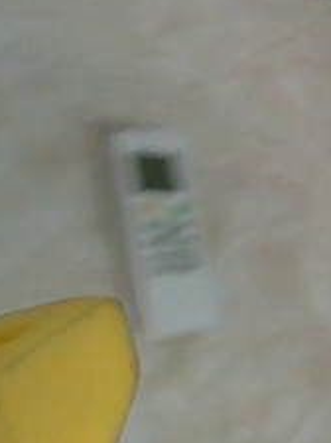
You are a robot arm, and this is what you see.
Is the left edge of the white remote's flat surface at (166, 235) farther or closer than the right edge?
Closer.
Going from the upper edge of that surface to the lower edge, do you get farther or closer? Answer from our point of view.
Closer.
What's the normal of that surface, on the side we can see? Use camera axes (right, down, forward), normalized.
[0.67, -0.31, -0.68]
